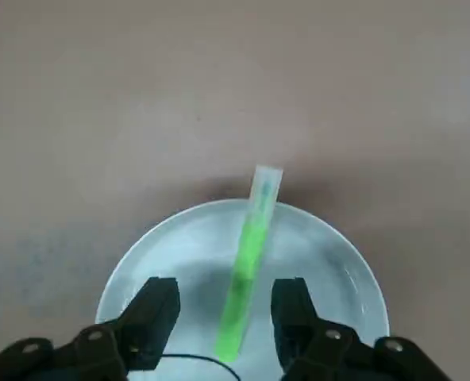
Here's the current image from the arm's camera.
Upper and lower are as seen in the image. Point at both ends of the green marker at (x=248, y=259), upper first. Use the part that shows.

(x=270, y=167) and (x=224, y=361)

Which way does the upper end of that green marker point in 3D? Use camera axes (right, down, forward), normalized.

x=0.22, y=-0.96, z=-0.15

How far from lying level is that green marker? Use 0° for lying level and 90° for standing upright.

6°

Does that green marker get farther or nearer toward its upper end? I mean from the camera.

nearer

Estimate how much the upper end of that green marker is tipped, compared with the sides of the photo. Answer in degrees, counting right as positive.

14

